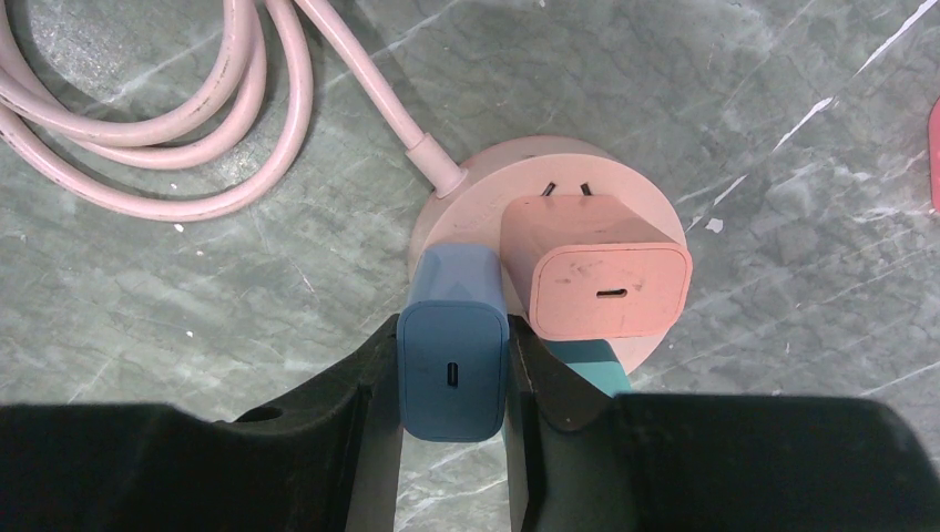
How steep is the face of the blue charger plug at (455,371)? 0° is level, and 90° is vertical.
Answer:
9°.
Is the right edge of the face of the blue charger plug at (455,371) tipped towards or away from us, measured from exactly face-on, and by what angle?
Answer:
Towards us by 1°.
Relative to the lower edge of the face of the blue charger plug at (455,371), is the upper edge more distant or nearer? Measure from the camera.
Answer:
Nearer.
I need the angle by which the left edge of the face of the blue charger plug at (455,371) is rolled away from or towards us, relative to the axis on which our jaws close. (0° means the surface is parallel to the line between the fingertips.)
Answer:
Towards us by 2°.
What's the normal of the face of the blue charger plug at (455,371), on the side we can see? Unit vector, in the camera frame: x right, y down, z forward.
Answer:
x=0.01, y=0.34, z=-0.94
